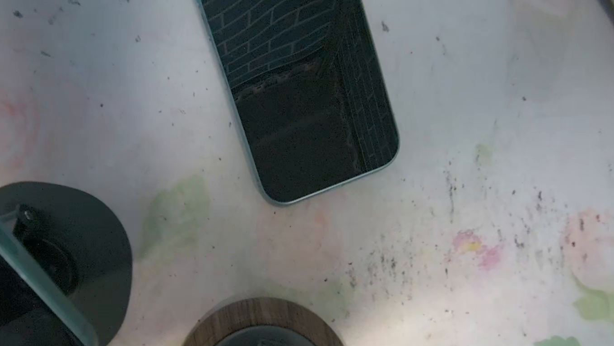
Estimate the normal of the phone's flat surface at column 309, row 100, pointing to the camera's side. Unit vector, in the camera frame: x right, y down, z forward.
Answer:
x=0.18, y=-0.24, z=-0.95
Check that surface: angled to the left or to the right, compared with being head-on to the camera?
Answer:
Right.
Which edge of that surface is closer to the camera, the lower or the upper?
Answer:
Lower.
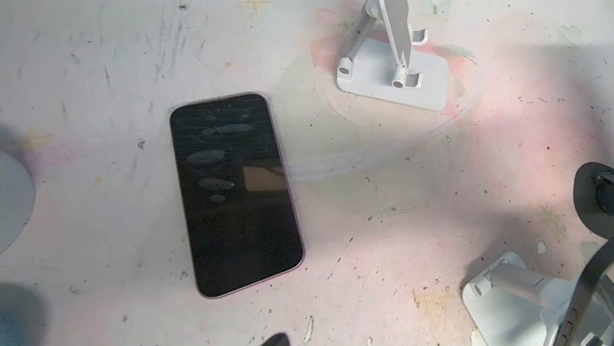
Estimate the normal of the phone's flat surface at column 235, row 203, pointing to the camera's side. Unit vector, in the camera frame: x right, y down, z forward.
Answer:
x=-0.10, y=-0.33, z=-0.94
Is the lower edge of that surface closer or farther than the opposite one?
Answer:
Closer.
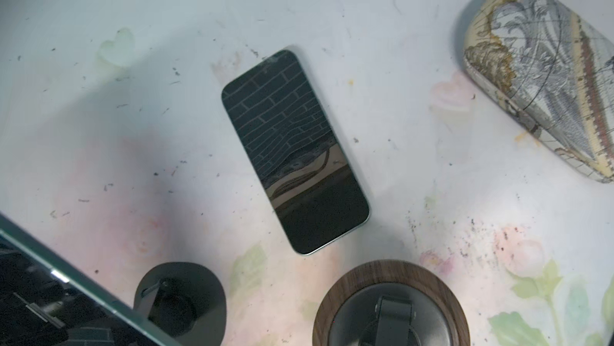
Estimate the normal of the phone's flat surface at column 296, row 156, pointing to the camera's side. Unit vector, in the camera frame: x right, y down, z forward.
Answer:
x=-0.31, y=-0.22, z=-0.93
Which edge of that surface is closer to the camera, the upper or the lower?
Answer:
Lower.
